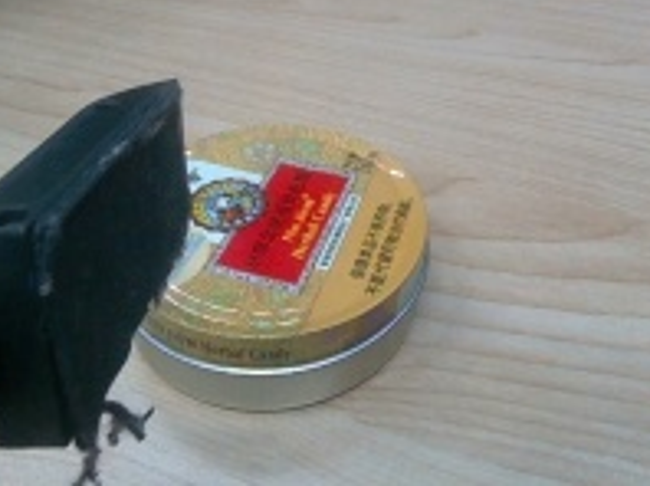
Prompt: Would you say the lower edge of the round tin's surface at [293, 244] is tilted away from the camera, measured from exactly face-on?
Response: No

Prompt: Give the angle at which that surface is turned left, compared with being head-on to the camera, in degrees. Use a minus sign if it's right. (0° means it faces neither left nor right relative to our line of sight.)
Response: 2

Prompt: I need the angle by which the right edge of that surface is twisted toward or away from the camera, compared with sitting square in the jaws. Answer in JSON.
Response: {"direction": "away", "degrees": 3}

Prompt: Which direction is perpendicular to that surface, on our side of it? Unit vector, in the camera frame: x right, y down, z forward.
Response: (0.00, -0.71, -0.70)

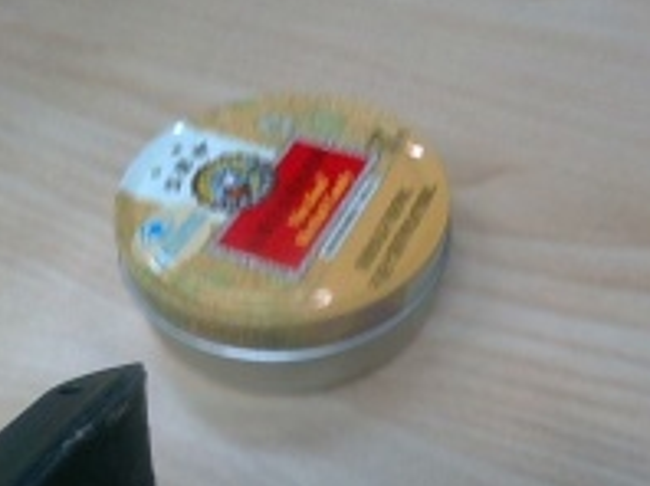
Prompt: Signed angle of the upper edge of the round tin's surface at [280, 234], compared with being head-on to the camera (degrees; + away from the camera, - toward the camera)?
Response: 45

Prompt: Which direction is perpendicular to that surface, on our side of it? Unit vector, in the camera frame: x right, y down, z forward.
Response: (-0.04, -0.70, -0.71)

